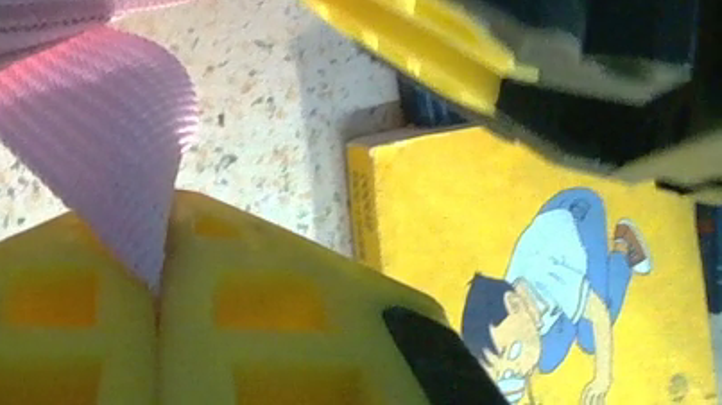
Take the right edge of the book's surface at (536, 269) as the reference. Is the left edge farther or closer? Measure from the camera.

closer

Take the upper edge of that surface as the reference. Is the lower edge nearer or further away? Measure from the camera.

further away

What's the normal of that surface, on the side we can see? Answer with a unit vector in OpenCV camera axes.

x=0.61, y=0.19, z=-0.77

